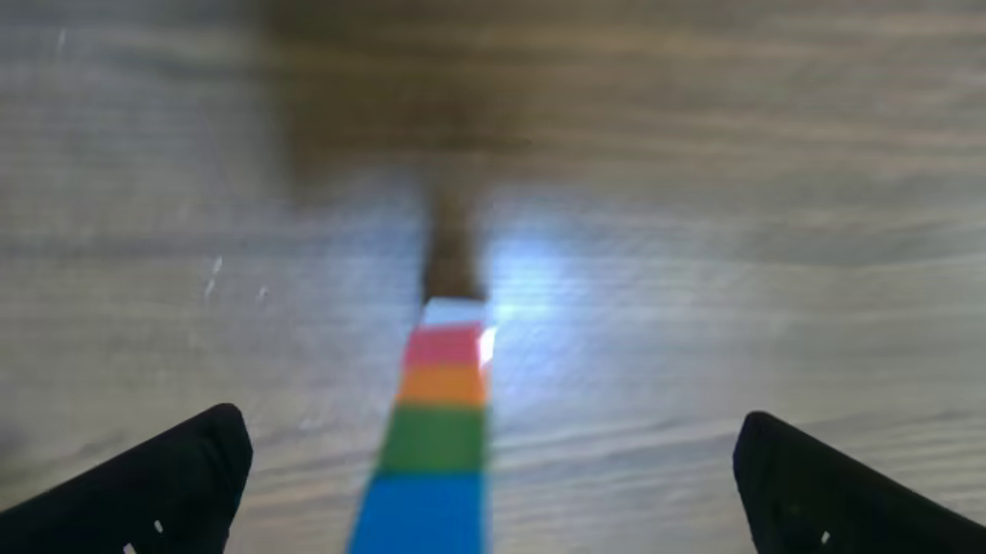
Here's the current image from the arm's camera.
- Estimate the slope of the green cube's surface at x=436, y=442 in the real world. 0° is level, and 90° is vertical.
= 87°.
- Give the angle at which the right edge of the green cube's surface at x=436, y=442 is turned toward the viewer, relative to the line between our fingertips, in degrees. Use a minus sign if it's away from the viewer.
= 4
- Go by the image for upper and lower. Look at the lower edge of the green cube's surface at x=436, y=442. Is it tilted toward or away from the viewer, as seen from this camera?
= Toward.
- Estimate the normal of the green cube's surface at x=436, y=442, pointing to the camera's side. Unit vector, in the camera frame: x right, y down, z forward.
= x=-0.05, y=-0.93, z=-0.38
